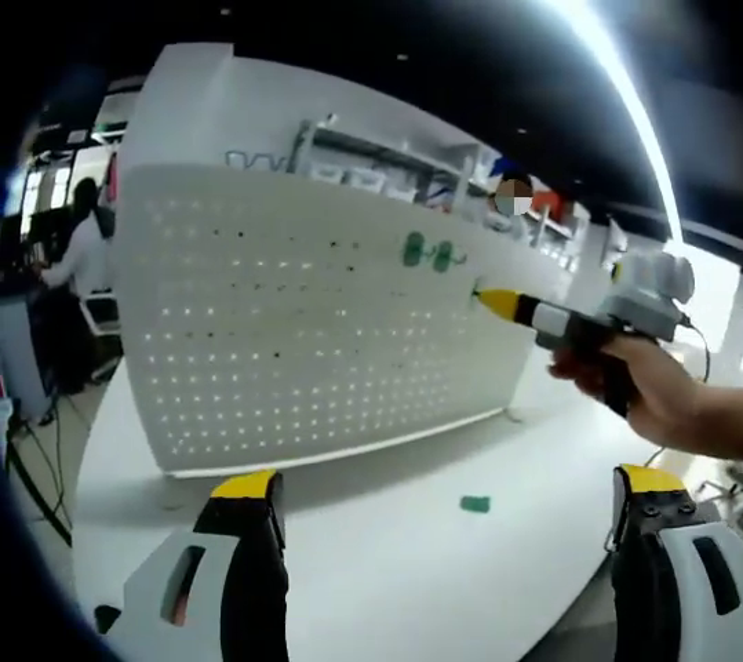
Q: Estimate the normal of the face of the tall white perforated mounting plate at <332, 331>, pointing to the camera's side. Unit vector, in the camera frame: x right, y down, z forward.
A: (0.43, 0.37, -0.82)
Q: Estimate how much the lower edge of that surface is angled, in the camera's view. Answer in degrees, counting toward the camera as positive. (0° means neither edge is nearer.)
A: -23
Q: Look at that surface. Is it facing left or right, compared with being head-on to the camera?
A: right
